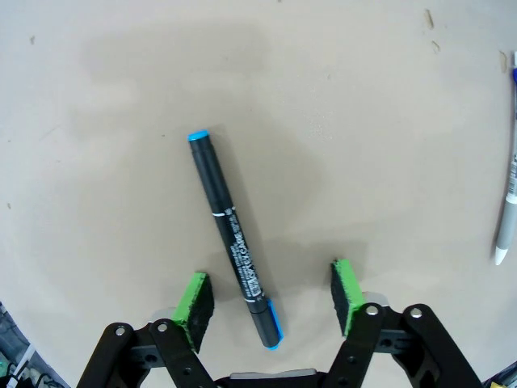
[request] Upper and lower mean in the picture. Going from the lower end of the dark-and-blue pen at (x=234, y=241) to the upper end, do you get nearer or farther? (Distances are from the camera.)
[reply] nearer
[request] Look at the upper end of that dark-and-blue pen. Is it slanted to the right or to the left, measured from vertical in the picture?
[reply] left
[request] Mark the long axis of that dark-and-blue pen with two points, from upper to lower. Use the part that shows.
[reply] (x=195, y=132) and (x=277, y=348)
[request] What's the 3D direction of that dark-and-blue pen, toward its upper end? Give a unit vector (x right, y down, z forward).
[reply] x=-0.27, y=-0.89, z=-0.37
